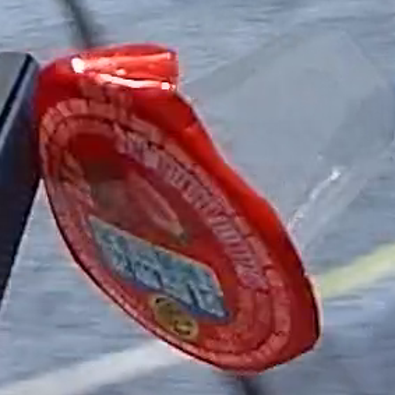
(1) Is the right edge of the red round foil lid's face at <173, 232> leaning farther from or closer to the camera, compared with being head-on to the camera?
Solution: Closer.
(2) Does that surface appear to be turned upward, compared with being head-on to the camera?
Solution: No.
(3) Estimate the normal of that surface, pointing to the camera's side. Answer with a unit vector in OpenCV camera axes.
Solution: [-0.62, 0.55, -0.56]
